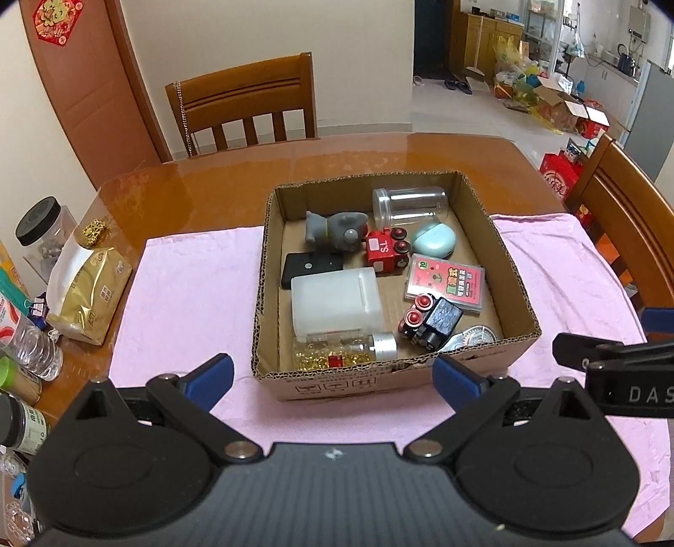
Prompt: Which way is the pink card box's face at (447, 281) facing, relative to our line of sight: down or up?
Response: up

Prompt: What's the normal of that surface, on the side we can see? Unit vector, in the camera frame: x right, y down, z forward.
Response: x=-0.06, y=-0.55, z=-0.83

